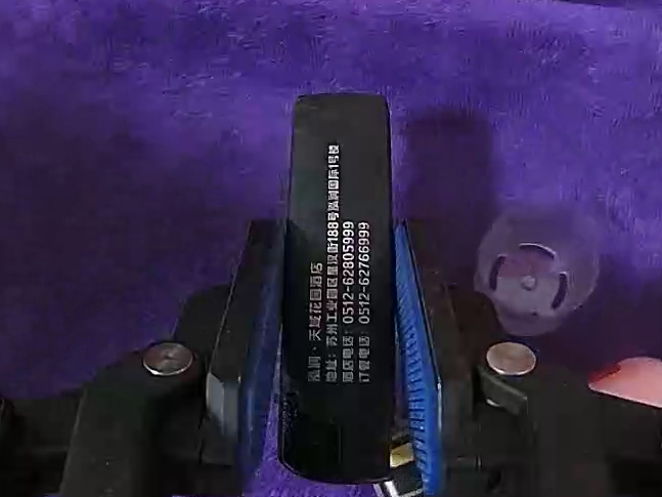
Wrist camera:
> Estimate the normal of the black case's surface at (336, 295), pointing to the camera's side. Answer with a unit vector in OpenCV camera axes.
(-0.06, -0.25, -0.97)
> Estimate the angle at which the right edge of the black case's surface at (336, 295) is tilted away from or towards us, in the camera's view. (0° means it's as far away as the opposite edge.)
towards us by 3 degrees
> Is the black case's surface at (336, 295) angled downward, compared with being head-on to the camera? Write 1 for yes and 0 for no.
0
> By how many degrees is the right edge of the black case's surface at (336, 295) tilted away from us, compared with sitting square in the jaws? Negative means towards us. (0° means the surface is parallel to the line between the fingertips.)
-3
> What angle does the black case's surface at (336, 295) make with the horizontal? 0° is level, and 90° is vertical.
7 degrees
